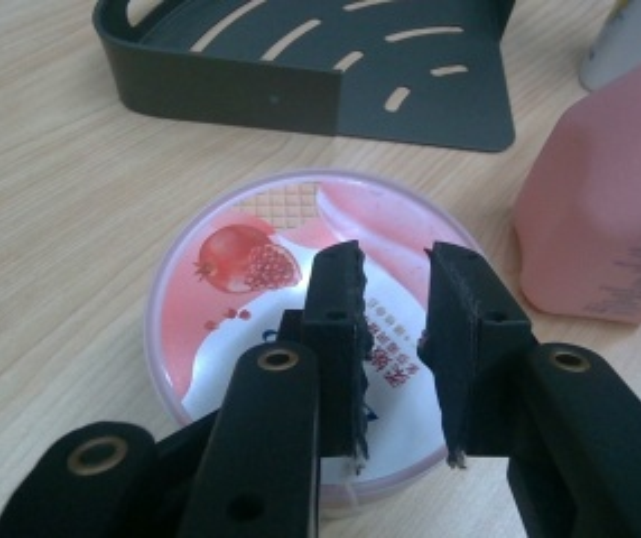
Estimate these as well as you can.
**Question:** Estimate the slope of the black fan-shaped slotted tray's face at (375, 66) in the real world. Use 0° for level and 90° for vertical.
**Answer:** 0°

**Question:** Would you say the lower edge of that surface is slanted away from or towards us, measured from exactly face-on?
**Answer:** Towards

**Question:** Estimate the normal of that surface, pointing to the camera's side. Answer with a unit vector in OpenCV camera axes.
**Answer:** (0.04, -0.52, -0.85)

